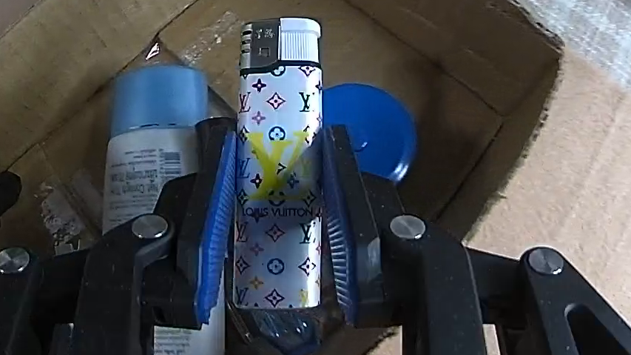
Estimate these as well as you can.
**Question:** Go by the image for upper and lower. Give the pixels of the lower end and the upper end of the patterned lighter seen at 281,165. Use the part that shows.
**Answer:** 276,310 and 284,18

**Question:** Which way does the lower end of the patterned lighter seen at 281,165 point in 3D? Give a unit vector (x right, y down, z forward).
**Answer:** (-0.01, 1.00, -0.01)

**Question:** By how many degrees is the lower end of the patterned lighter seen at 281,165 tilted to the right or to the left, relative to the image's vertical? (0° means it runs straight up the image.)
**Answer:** 2° to the left

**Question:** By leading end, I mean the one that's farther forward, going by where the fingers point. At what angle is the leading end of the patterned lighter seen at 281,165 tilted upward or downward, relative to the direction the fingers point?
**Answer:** 55° upward

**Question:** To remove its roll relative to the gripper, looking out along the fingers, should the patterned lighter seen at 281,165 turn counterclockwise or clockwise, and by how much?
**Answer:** turn it 2° counterclockwise

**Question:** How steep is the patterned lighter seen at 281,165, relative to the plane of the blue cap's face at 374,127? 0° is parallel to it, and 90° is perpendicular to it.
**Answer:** 14°

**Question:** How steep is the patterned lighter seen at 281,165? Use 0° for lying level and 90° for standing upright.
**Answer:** 13°

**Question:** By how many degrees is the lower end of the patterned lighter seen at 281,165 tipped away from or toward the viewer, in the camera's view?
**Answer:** 2° toward the viewer

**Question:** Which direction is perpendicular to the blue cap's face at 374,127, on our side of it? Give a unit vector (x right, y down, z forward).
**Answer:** (0.01, -0.26, -0.97)

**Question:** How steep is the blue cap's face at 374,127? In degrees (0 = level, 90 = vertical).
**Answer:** 2°

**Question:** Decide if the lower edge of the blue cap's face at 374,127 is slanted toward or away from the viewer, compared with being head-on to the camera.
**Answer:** toward the viewer

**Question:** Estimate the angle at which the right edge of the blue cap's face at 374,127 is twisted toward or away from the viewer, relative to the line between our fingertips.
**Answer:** 4° toward the viewer

